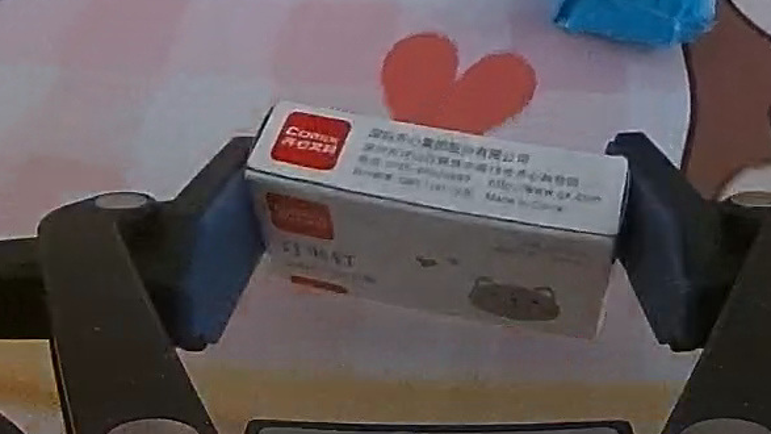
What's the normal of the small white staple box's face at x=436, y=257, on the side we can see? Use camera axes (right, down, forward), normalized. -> (-0.27, 0.78, -0.56)
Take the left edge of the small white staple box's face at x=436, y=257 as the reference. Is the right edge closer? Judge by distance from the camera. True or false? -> true
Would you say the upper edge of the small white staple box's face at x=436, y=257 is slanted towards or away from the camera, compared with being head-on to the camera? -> towards
